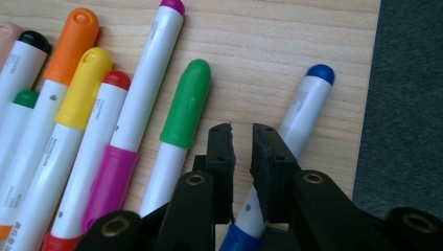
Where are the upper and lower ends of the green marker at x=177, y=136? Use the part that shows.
x=202, y=59 and x=151, y=218
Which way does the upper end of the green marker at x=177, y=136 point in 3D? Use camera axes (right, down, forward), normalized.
x=0.29, y=-0.95, z=0.08
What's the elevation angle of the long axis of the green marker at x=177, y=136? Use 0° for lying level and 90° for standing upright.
1°
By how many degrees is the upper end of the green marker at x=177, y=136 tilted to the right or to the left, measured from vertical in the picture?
18° to the right
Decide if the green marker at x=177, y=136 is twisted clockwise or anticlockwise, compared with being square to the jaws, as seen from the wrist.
clockwise
